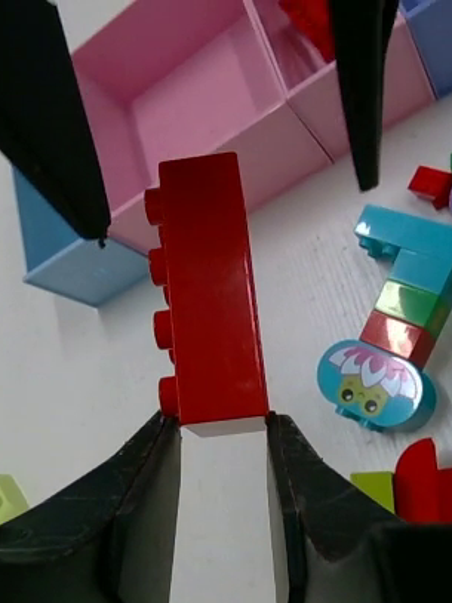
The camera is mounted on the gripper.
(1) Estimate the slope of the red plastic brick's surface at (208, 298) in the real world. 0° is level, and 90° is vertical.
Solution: 21 degrees
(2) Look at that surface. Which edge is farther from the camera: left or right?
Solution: left
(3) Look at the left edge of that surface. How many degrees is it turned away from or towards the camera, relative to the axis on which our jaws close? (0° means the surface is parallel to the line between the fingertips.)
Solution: away by 8 degrees
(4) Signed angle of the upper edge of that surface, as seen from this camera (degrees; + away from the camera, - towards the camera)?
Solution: 19
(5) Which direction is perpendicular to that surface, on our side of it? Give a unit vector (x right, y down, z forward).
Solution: [-0.18, -0.31, -0.93]
